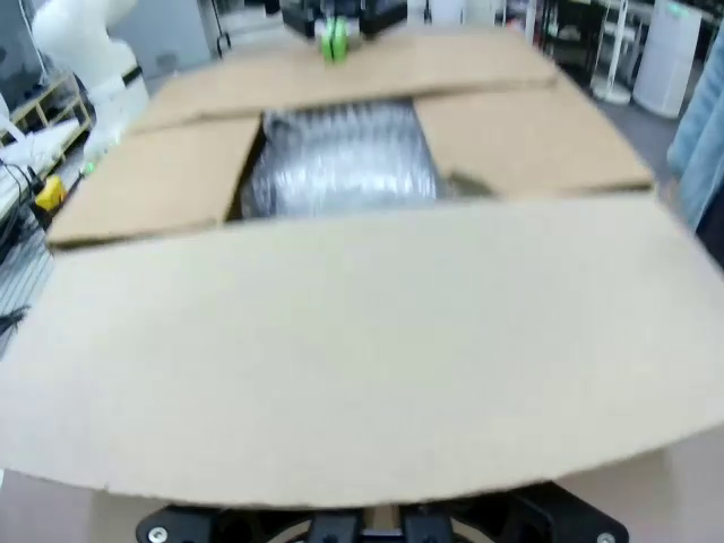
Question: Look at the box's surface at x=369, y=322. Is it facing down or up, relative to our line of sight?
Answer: up

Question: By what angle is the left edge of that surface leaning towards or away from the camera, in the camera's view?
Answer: away from the camera by 7°

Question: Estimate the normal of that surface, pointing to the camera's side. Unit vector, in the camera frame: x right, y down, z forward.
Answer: x=-0.10, y=-0.72, z=-0.68

